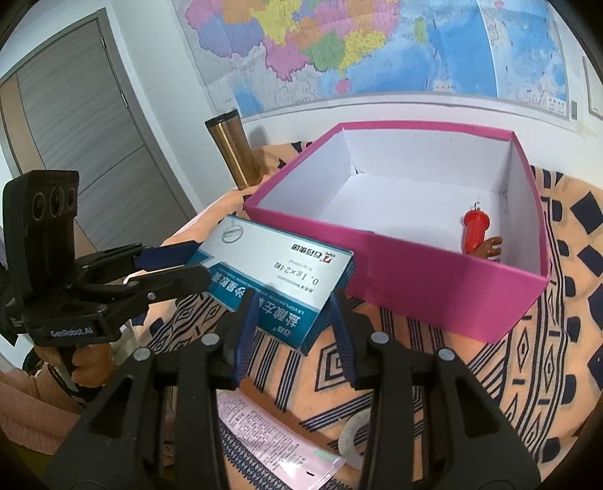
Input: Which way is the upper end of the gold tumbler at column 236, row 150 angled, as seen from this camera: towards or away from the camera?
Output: Towards the camera.
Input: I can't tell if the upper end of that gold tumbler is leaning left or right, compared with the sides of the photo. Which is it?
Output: Left.
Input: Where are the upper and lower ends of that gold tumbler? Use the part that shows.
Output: column 220, row 114 and column 252, row 186
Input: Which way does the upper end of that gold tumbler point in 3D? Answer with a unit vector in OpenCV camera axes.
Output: (-0.27, -0.69, -0.67)
